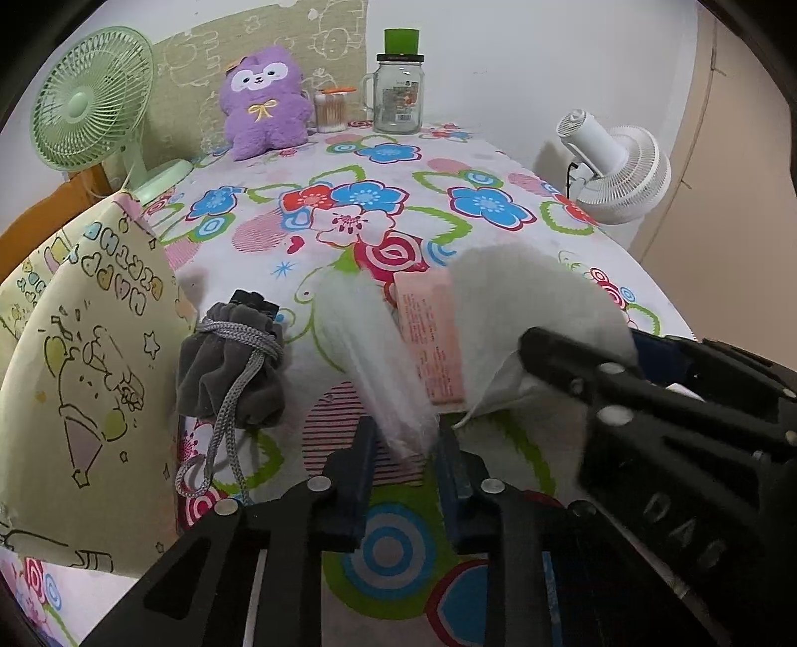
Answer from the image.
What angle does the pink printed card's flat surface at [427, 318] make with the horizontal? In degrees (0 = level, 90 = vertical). 2 degrees
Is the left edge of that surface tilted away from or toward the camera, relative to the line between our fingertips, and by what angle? 2 degrees toward
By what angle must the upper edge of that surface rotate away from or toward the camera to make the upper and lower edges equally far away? turn it 42 degrees toward the camera
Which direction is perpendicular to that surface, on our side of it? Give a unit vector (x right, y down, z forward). (0.04, -0.65, -0.76)
